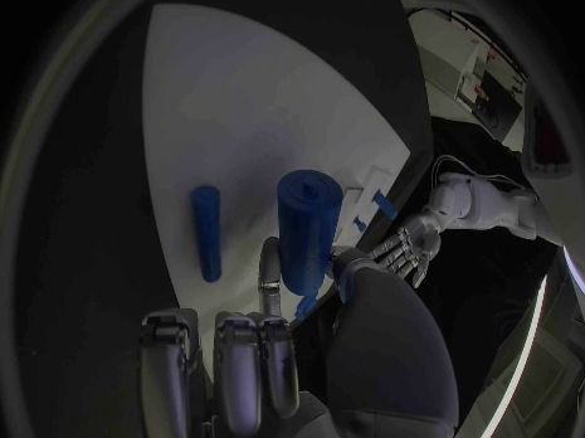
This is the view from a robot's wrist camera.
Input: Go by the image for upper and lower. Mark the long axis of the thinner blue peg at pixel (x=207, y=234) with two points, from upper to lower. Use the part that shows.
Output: (x=205, y=185) and (x=212, y=282)
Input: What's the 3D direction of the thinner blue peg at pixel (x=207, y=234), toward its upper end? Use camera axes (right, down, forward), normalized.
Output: [0.27, -0.81, -0.51]
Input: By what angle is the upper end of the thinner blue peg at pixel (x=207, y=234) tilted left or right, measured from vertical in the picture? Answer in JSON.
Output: {"direction": "left", "degrees": 4}
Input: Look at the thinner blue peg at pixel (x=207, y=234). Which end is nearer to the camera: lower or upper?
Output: the upper end
